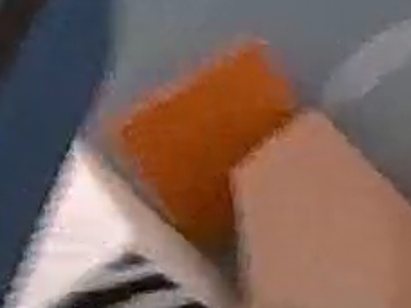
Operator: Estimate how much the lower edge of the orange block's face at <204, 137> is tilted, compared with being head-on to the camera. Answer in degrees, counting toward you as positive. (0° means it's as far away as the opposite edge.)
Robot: 1
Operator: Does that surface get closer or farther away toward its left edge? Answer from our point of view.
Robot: Closer
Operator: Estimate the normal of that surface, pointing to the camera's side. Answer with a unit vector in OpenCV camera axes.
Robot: x=0.23, y=0.00, z=-0.97
